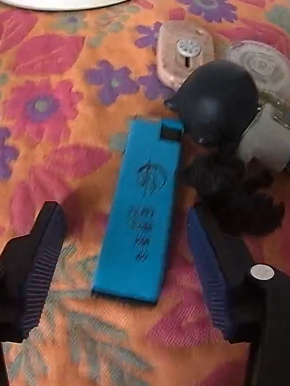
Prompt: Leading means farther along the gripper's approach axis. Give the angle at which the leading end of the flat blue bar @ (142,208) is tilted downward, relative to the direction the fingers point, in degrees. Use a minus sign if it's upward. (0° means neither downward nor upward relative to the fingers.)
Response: -40

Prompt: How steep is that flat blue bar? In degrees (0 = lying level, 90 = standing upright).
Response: 3 degrees

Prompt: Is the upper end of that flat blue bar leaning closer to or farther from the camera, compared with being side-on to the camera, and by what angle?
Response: Farther from the camera by 22 degrees

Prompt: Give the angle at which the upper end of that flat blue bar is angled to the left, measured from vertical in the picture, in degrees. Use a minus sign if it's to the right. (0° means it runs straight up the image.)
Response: -10

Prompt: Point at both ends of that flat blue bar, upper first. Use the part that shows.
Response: (157,116) and (125,300)

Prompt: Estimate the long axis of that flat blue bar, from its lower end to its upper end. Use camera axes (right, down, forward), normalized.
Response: x=0.15, y=-0.91, z=0.39

